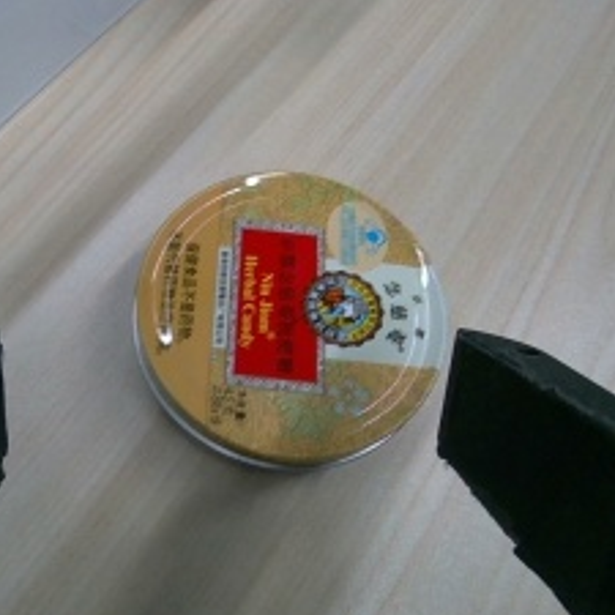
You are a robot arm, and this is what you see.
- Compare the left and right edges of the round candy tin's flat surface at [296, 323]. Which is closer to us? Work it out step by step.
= Normal (right, down, forward): x=0.24, y=-0.39, z=-0.89
Result: left
